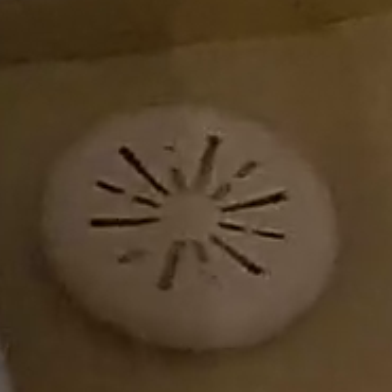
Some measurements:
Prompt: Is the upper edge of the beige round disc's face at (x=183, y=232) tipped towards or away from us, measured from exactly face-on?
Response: Away from us.

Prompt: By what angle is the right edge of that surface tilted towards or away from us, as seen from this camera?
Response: 3 degrees away from us.

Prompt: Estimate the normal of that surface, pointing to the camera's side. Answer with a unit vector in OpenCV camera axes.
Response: [0.06, -0.40, -0.91]

